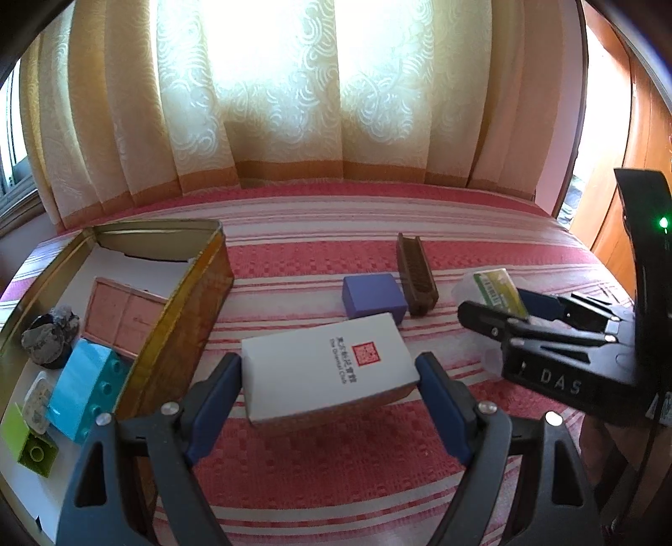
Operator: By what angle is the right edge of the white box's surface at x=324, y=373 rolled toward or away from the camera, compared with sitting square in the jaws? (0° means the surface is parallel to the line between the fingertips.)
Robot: Away by 1 deg
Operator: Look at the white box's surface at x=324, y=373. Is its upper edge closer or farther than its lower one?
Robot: Farther
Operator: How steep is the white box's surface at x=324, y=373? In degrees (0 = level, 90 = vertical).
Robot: 5 deg
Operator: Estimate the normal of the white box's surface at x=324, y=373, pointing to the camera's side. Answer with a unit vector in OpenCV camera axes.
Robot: (0.04, -0.71, -0.71)
